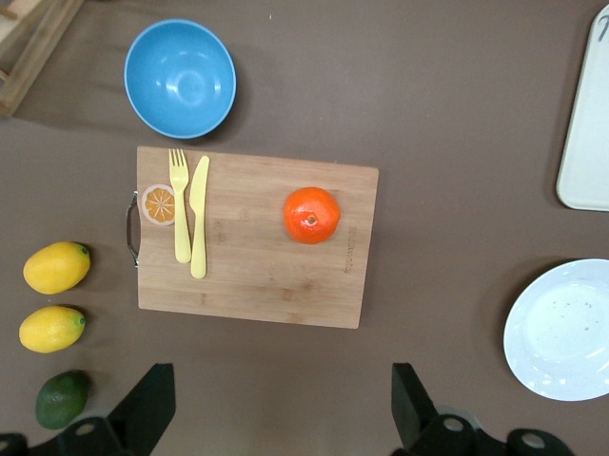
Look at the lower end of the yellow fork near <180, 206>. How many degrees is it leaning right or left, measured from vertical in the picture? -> right by 3°
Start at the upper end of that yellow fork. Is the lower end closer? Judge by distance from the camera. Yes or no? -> no
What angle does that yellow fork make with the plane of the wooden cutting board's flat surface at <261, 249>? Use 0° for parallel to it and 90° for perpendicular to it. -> 0°
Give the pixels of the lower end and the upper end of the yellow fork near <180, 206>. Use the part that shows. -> <183, 262> and <177, 149>
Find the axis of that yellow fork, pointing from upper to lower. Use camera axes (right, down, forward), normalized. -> (-0.02, 0.98, 0.20)
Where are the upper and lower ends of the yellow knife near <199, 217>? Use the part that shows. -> <199, 155> and <198, 277>
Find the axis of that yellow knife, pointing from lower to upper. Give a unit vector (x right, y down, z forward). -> (0.06, -0.98, -0.19)
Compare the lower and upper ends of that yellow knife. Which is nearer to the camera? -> upper
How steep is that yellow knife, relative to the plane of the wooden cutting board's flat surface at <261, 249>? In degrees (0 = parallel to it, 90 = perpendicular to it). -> 1°
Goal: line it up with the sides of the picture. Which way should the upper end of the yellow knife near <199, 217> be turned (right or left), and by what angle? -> 0°
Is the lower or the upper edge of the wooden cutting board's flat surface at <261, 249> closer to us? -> upper
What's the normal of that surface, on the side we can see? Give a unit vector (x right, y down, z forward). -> (-0.03, 0.20, -0.98)
